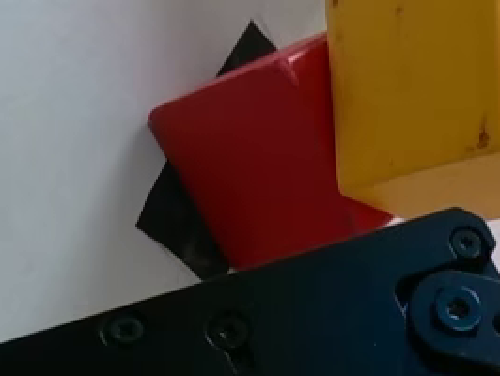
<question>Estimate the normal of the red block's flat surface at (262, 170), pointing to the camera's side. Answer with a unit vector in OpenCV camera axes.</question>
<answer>x=-0.57, y=0.37, z=-0.73</answer>
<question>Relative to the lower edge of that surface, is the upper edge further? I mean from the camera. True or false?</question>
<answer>False.</answer>
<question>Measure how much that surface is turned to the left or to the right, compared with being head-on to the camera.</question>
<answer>37° left.</answer>
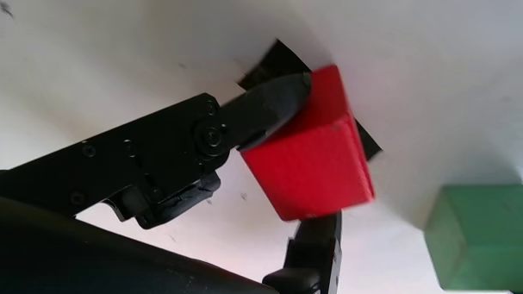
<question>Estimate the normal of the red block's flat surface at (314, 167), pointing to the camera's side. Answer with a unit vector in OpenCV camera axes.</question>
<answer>x=-0.09, y=0.58, z=-0.81</answer>
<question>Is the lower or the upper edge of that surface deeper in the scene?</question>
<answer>Lower.</answer>
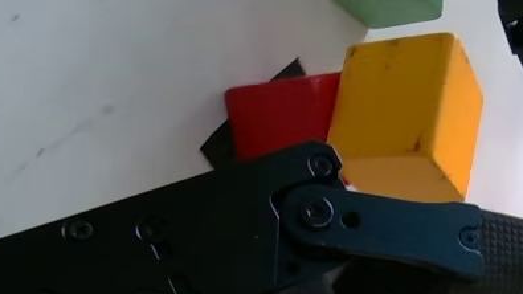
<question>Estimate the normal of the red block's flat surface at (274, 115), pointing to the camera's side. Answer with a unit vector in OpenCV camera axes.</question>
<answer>x=-0.65, y=0.14, z=-0.75</answer>
